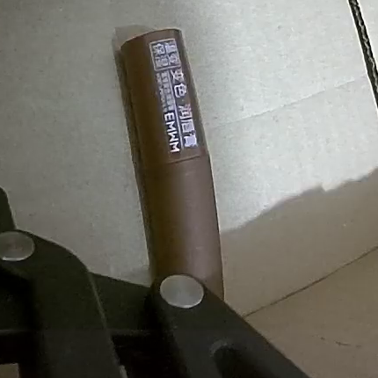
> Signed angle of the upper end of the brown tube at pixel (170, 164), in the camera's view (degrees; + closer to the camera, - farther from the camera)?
4
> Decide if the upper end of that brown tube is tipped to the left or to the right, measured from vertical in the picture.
Left.
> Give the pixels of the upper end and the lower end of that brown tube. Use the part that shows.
(140, 25) and (190, 303)
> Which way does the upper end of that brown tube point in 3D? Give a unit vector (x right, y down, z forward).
[-0.20, -0.97, -0.12]
